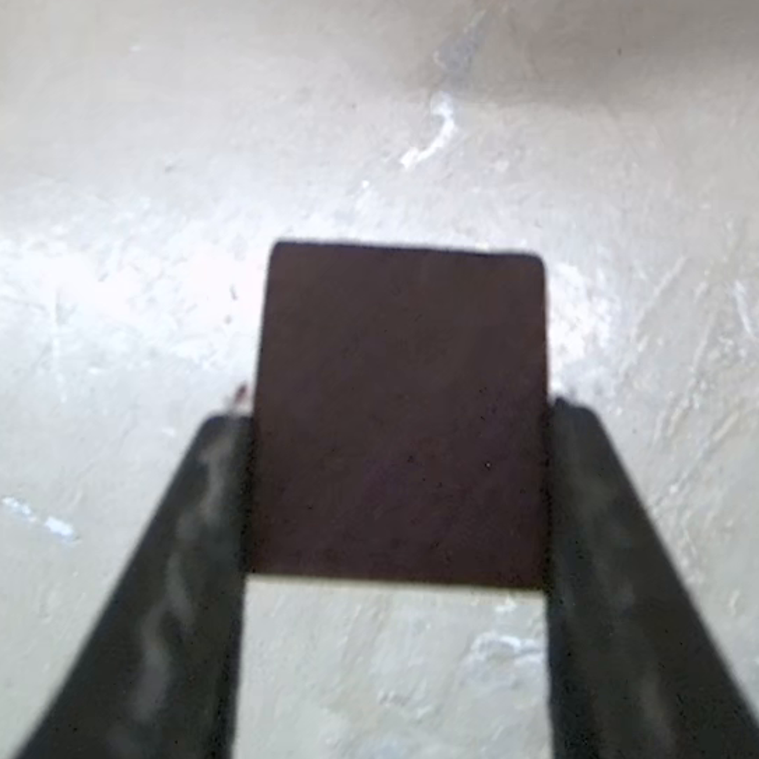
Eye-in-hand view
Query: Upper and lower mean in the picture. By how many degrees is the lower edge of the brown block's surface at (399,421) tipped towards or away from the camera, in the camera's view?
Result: towards by 2 degrees
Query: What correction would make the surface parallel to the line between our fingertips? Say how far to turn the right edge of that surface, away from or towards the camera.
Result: turn it away from the camera by 2 degrees
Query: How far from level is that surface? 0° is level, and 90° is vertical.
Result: 35 degrees
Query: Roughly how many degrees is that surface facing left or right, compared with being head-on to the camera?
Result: left by 1 degree
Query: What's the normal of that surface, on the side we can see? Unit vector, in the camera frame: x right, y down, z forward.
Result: (-0.04, -0.08, -1.00)
